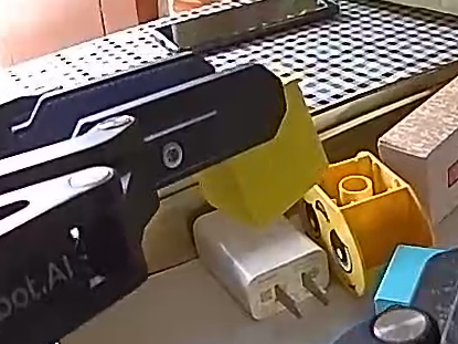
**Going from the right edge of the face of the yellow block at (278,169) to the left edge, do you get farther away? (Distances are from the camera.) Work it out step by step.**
Normal (right, down, forward): [0.49, 0.27, -0.83]
Result: No

